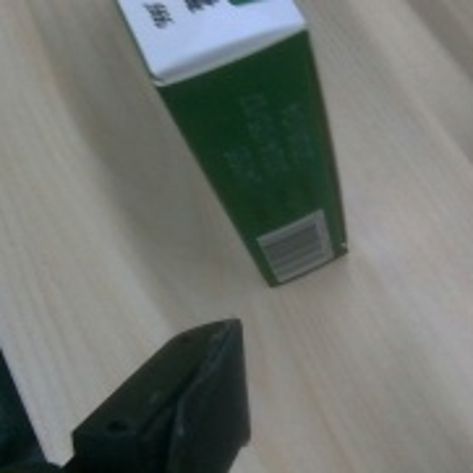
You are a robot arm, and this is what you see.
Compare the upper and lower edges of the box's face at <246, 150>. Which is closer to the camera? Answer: The upper edge
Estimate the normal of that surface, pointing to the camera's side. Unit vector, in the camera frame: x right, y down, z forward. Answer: x=0.36, y=0.79, z=-0.50
